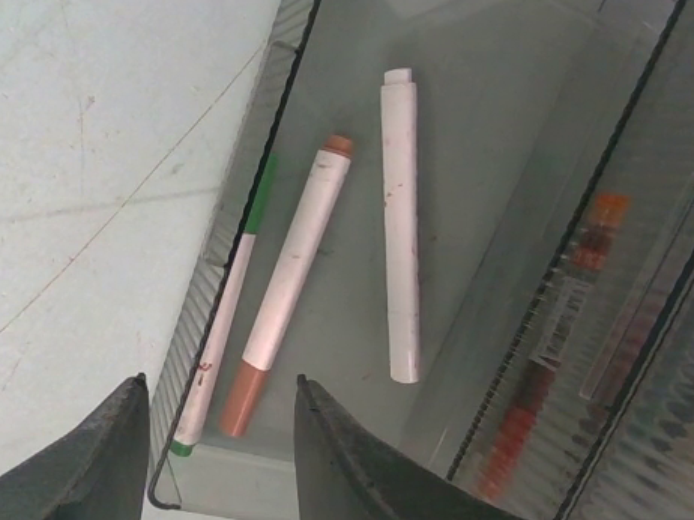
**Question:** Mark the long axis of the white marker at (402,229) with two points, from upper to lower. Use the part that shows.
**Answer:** (398,69) and (404,382)

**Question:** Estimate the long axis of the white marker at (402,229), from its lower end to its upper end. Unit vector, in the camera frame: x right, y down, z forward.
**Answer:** (-0.05, -0.98, -0.20)

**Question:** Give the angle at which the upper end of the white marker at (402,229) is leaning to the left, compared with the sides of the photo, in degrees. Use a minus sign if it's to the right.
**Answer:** 1

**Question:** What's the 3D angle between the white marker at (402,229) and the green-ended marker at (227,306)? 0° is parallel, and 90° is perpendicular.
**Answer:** 24°

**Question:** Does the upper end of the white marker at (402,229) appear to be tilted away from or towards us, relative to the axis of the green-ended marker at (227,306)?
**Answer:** towards

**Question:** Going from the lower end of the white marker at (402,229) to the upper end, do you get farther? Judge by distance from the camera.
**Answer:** no

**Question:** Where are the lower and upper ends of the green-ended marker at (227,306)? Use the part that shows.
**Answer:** (180,456) and (274,154)

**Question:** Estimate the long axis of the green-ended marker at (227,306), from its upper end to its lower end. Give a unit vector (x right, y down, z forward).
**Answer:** (-0.30, 0.95, -0.04)

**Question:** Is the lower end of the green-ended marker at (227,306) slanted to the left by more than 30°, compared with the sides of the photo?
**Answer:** no

